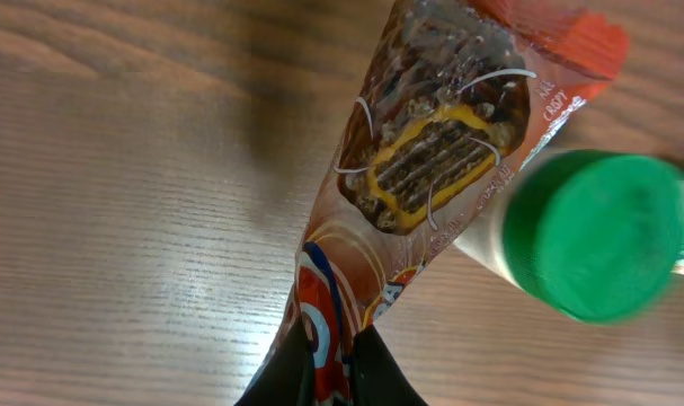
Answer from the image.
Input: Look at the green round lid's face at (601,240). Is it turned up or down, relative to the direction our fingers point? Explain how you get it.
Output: Normal (right, down, forward): (0.18, 0.19, -0.96)
Fingers: (-0.04, -0.44, 0.90)
Result: up
